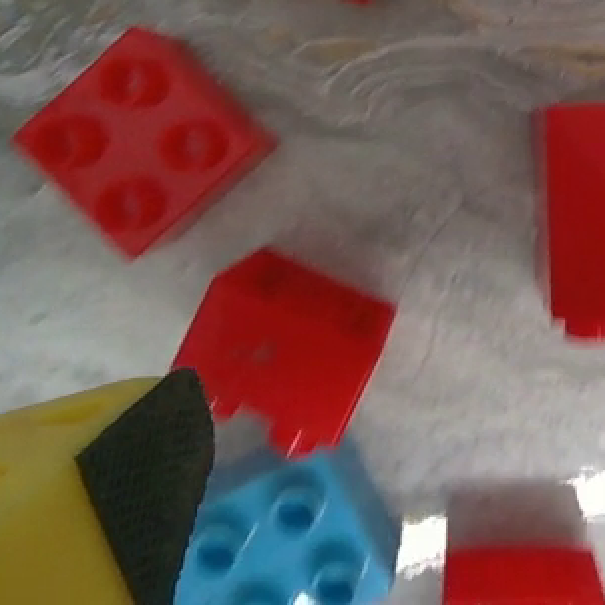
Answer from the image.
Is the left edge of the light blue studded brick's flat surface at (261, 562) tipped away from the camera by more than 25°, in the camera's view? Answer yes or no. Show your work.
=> Normal (right, down, forward): (-0.21, 0.21, -0.96)
Result: No
